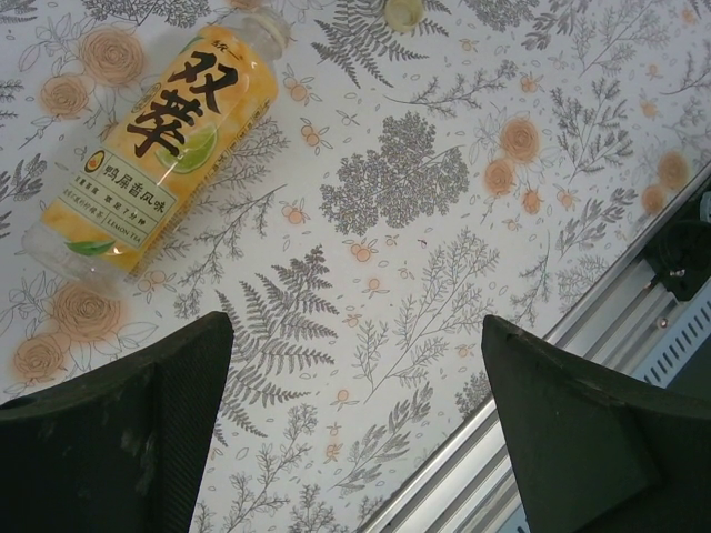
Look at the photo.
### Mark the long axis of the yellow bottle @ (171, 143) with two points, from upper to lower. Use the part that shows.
(275, 11) and (67, 278)

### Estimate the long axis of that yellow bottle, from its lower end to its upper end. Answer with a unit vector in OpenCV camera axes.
x=0.53, y=-0.83, z=0.18

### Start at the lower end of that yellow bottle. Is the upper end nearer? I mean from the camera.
No

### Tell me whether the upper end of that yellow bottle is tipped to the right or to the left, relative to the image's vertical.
To the right

